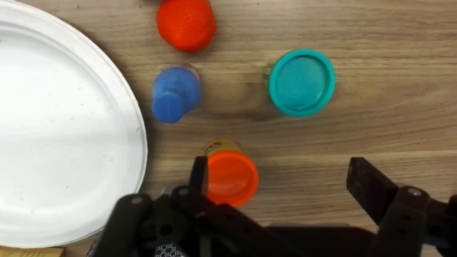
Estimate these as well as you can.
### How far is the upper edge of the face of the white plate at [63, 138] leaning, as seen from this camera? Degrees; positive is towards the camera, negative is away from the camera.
22

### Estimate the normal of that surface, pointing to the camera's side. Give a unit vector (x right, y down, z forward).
(0.10, 0.30, -0.95)

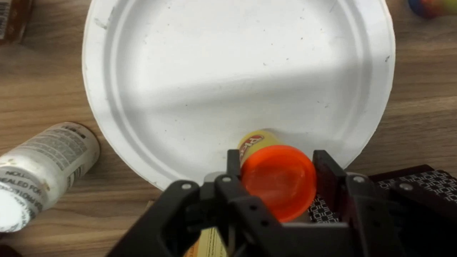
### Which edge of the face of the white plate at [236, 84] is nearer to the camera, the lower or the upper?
the upper edge

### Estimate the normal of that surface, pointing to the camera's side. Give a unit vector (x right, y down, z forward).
(-0.02, 0.39, -0.92)

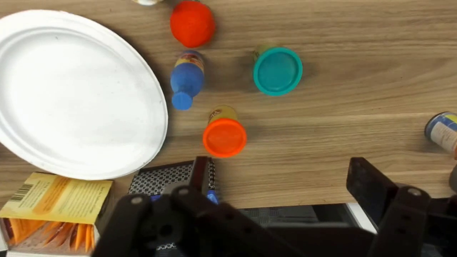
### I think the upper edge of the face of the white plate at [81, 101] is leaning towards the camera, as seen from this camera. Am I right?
yes

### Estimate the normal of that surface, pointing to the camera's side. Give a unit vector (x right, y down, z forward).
(0.07, 0.51, -0.86)

